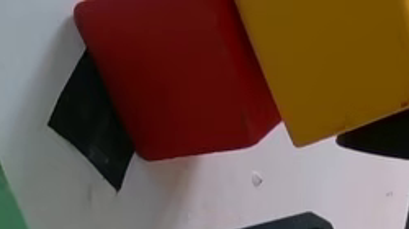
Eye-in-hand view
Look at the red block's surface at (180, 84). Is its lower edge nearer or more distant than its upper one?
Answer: more distant
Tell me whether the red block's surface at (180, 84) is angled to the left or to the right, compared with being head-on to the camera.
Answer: to the left
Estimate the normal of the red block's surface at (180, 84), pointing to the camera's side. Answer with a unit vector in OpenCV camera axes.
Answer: (-0.54, 0.42, -0.74)
